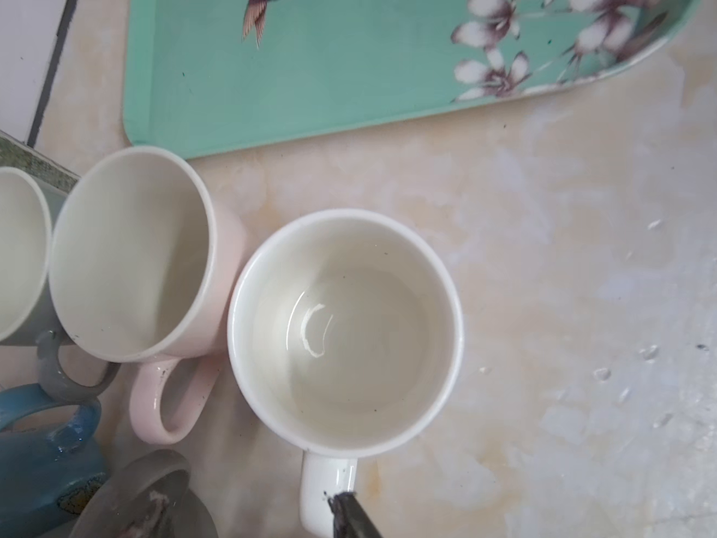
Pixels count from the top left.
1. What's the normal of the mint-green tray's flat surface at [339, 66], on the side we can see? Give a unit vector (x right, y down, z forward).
[-0.08, -0.21, -0.97]
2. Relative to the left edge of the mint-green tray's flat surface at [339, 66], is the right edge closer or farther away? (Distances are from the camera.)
closer
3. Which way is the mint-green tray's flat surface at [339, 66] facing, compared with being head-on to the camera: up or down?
up
